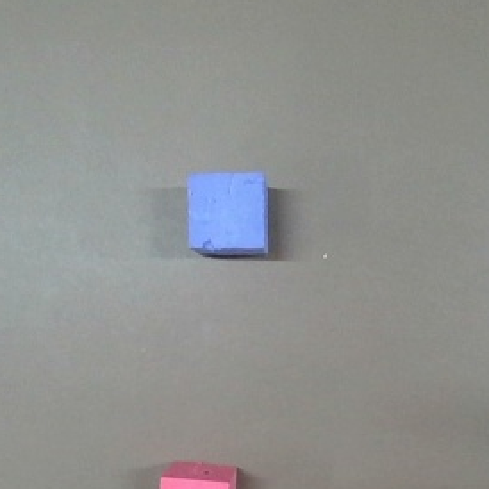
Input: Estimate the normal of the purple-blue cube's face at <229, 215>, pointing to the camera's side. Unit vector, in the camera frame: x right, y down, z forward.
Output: (-0.07, -0.07, -0.99)
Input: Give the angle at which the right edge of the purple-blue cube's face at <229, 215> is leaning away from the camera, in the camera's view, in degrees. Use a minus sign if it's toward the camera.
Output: -5
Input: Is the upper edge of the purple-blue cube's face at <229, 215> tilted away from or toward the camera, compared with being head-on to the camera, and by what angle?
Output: 7° away from the camera
